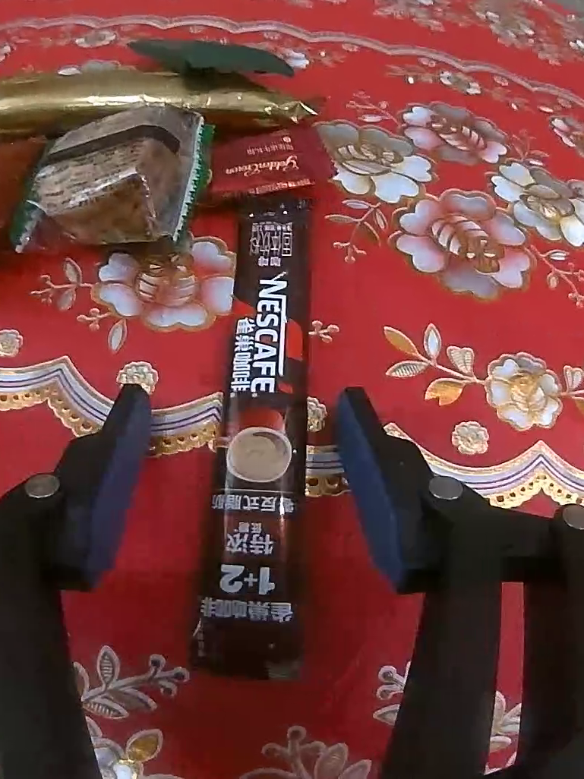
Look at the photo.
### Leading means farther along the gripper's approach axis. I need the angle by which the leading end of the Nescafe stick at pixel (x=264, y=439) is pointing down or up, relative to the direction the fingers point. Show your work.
Ends: upper (x=281, y=195); lower (x=239, y=678)
Axis, lower to upper (right, down, forward): (0.04, -0.90, 0.43)
Fingers: (-0.10, -0.46, 0.88)
Result: 38 degrees up

